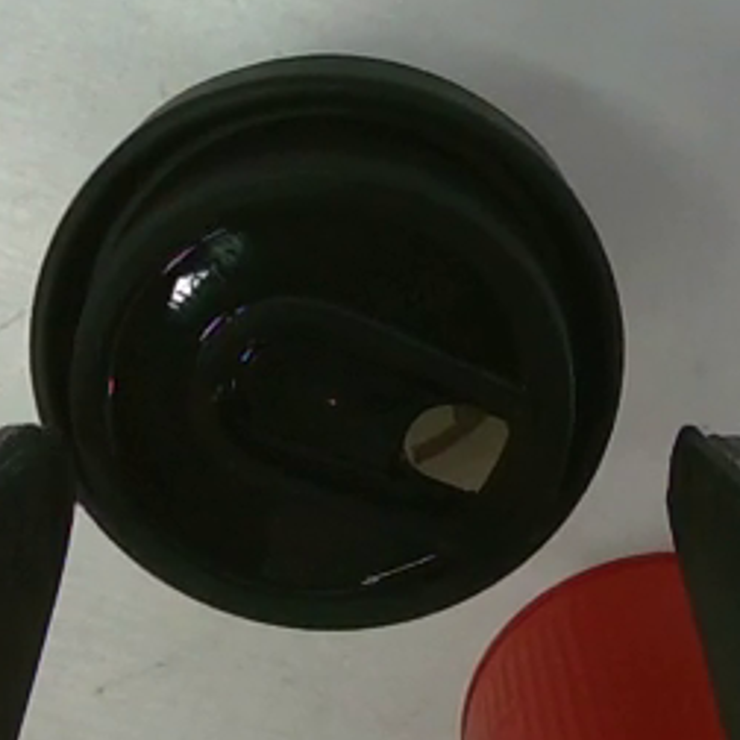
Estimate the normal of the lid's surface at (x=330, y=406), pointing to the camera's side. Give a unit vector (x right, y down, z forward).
[0.01, 0.51, -0.86]
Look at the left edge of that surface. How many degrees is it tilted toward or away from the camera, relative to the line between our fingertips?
0 deg
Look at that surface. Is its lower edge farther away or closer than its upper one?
farther away
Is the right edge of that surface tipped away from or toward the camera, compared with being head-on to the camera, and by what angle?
2 deg toward
